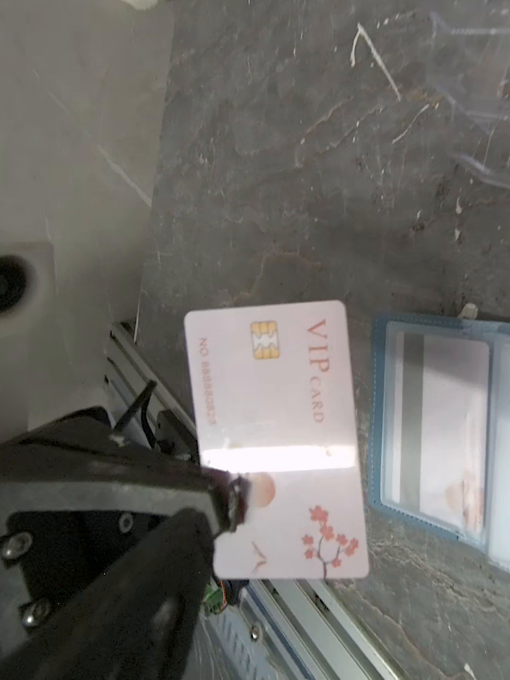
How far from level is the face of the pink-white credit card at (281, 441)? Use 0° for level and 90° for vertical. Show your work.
Normal (right, down, forward): (-0.45, 0.22, -0.87)
Up: (-0.88, 0.04, -0.47)
Result: 36°
